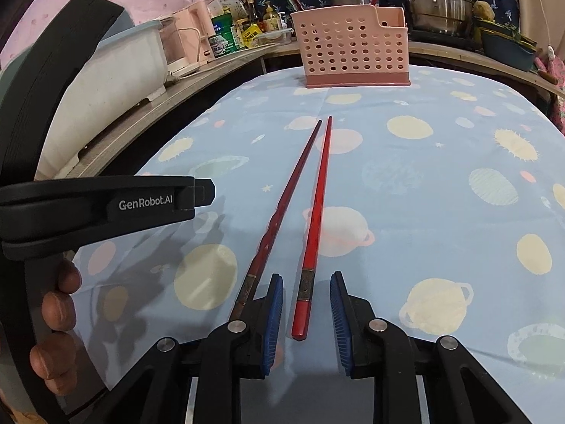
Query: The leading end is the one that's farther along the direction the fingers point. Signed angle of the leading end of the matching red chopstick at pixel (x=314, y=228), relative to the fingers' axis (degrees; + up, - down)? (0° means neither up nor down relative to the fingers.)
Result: 35
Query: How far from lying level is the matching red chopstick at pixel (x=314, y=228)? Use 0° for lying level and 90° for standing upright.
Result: 1°.
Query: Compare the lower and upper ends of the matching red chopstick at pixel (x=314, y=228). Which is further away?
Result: Upper.
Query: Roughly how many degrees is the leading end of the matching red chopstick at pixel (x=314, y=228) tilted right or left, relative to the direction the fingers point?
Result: 9° right.
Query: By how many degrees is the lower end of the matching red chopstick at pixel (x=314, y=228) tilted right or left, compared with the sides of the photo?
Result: 8° left.
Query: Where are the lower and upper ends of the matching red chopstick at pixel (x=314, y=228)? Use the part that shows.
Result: (x=298, y=340) and (x=330, y=116)
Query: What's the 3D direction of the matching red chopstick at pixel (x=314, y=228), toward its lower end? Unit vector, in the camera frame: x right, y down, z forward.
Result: [-0.20, 0.73, -0.66]
